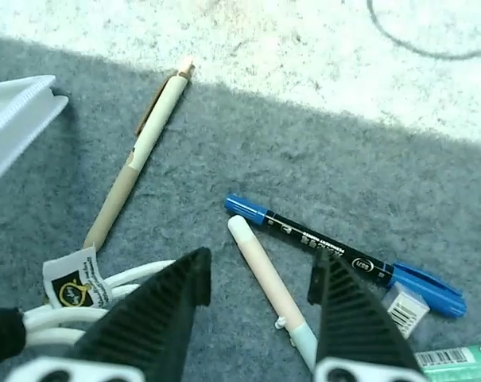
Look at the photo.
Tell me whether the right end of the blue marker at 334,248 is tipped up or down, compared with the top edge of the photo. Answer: down
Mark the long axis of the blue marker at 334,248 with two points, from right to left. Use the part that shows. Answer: 467,307 and 225,200
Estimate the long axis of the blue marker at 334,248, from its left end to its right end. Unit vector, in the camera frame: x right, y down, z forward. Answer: [0.90, 0.39, -0.17]
